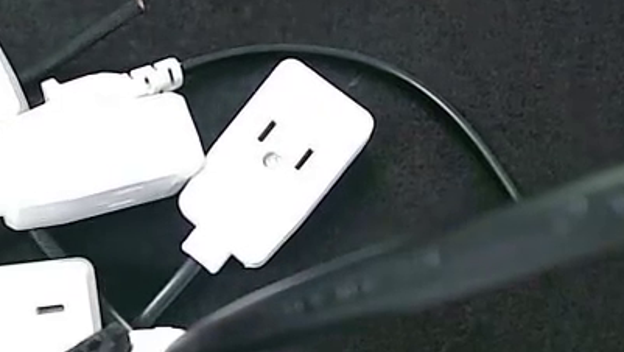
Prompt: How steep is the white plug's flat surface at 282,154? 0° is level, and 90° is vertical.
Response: 5 deg

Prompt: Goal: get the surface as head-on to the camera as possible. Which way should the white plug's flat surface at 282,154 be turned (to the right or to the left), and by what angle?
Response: turn it 2 deg to the right

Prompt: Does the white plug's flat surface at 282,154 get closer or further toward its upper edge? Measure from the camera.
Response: further

